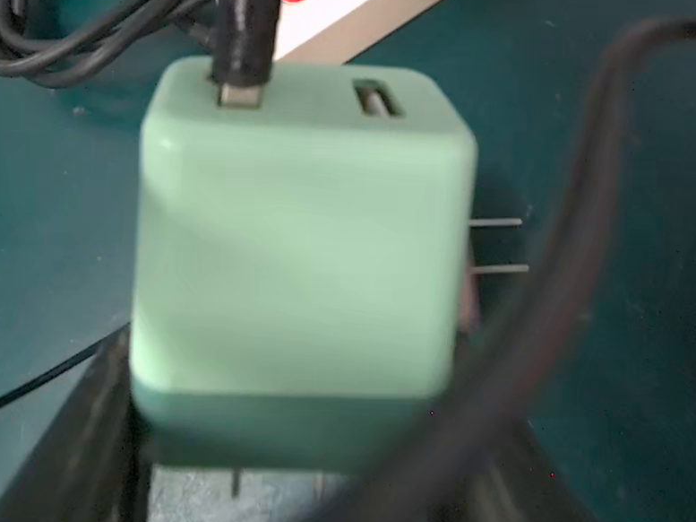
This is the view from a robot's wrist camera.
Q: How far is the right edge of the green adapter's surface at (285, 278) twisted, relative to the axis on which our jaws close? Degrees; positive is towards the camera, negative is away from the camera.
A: 0
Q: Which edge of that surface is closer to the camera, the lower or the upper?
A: the upper edge
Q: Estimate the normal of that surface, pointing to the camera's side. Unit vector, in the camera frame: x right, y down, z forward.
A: (0.12, 0.48, -0.87)
